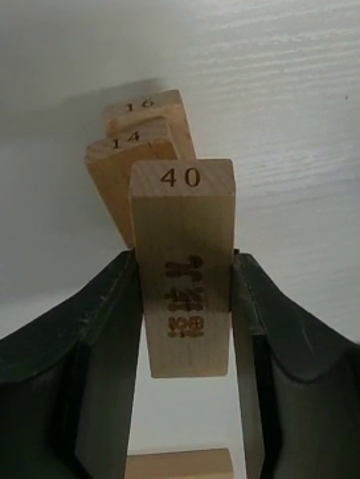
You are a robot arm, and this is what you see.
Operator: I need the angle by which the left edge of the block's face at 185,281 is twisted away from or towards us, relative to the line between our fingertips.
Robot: towards by 1 deg
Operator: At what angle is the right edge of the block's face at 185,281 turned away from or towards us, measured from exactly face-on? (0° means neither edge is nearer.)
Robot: 0 deg
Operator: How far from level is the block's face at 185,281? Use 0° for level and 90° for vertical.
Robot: 11 deg
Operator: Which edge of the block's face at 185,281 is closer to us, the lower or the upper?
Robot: upper
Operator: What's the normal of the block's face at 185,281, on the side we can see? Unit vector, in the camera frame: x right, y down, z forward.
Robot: x=-0.01, y=0.67, z=-0.74
